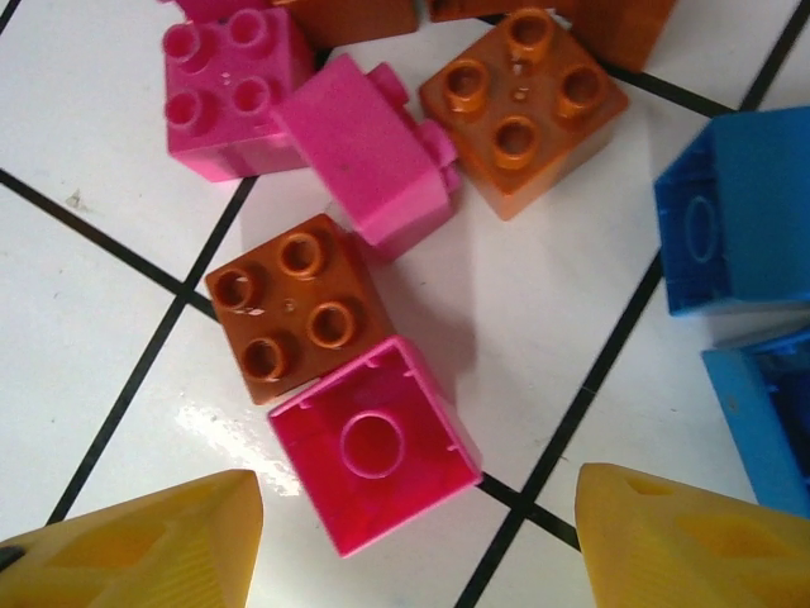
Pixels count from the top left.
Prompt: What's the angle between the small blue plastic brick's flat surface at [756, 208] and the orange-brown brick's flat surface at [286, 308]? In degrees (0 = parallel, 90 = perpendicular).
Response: 3°

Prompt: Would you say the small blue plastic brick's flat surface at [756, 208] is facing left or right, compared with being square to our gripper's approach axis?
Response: left

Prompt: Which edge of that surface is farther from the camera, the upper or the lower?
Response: the upper edge

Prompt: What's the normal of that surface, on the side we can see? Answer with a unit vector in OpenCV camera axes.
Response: (-0.20, -0.10, -0.98)

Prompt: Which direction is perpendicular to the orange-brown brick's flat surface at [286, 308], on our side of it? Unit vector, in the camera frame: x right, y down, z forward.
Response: (-0.17, -0.15, -0.97)

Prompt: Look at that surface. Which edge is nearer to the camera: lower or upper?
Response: the lower edge

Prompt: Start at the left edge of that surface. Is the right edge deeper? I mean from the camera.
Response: no

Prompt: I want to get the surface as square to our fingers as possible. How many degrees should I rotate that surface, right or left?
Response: turn it right by 11°

